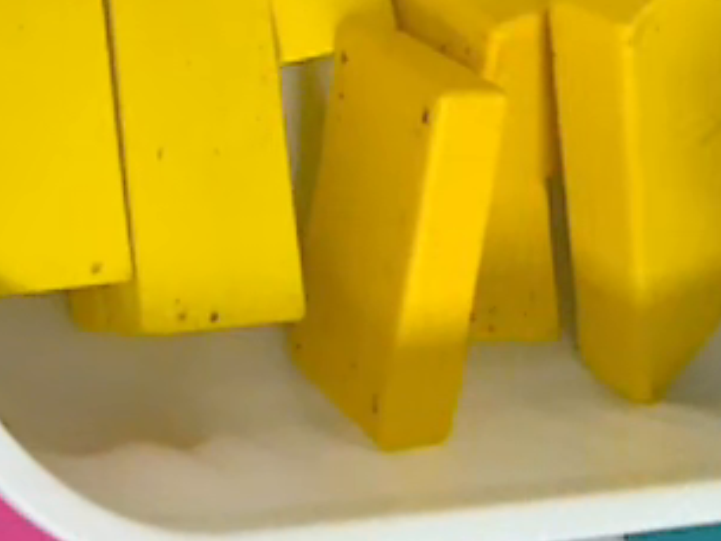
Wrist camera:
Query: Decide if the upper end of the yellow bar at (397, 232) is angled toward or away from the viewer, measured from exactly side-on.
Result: Toward.
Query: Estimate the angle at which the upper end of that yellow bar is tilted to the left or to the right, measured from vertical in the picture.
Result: Right by 8 degrees.
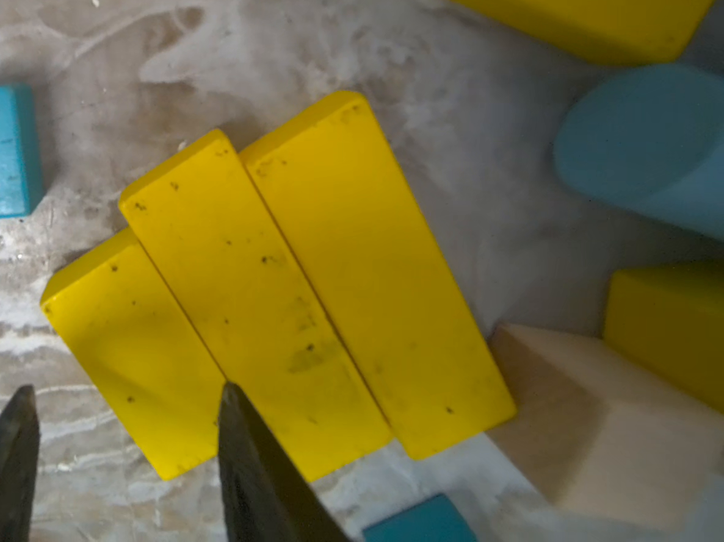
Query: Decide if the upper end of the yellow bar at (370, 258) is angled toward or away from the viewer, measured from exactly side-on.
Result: Toward.
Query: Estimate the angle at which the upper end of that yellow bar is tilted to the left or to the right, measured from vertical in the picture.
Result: Left by 26 degrees.
